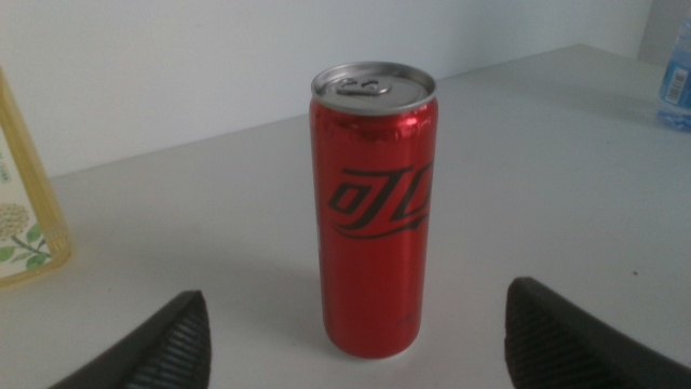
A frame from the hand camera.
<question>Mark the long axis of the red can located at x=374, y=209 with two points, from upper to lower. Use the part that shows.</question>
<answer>x=375, y=62 and x=374, y=358</answer>
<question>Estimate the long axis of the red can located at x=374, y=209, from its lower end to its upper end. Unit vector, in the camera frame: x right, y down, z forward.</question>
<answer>x=-0.03, y=-0.81, z=-0.59</answer>
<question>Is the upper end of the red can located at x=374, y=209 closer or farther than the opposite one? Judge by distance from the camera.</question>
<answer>closer</answer>
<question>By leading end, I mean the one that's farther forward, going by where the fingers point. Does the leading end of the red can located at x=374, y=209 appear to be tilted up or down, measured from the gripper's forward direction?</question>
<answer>down</answer>
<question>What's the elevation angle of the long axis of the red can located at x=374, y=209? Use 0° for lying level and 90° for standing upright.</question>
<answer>87 degrees</answer>
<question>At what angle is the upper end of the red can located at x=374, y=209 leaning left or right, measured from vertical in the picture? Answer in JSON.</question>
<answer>{"direction": "none", "degrees": 0}</answer>
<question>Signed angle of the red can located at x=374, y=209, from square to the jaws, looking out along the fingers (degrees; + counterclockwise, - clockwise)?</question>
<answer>0</answer>
